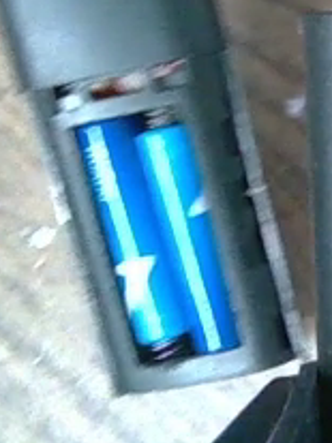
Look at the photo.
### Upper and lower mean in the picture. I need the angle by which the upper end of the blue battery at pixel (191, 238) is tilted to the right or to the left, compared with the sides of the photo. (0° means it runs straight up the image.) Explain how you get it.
Ends: upper (161, 126); lower (221, 350)
Result: To the left by 15°

